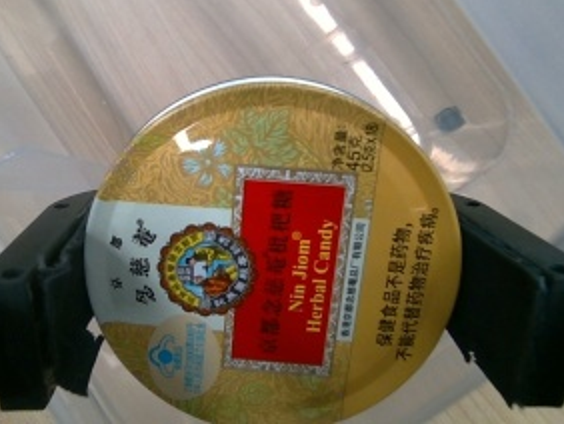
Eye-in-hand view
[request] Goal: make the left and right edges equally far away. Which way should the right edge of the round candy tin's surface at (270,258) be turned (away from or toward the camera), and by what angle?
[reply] turn it 2° toward the camera
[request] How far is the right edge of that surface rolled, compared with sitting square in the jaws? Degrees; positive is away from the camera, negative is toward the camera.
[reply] -4
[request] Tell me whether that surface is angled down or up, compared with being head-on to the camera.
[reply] down
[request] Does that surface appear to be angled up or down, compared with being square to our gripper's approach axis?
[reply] up
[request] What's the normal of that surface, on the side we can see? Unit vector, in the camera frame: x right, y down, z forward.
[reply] (0.07, 0.23, -0.97)
